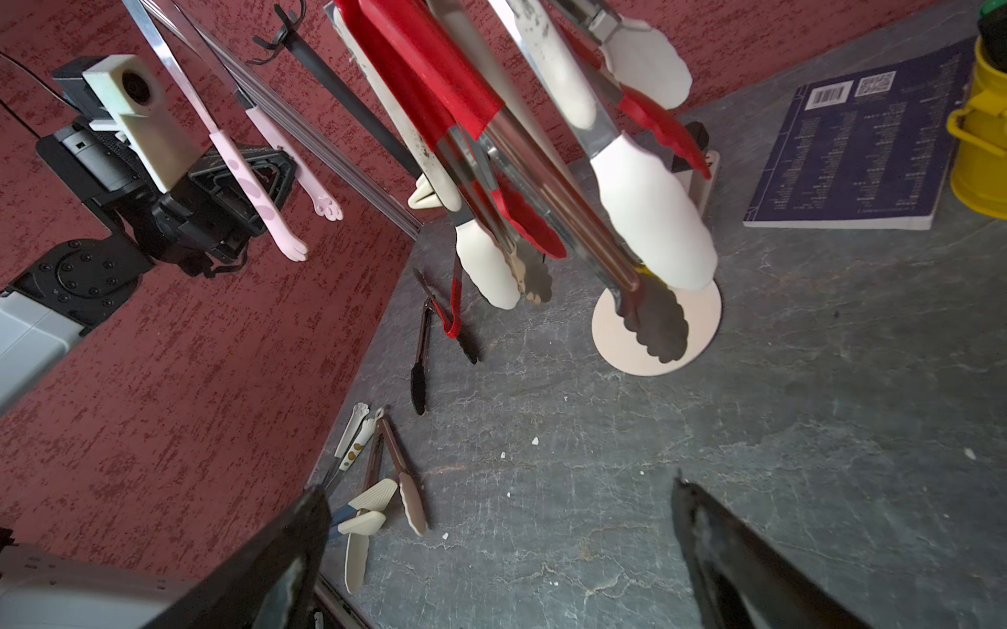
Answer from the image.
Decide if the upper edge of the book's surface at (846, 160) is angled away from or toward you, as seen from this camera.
Away
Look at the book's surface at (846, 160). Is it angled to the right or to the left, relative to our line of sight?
Left
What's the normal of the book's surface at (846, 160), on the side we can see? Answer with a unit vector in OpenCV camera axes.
[-0.62, -0.49, -0.62]
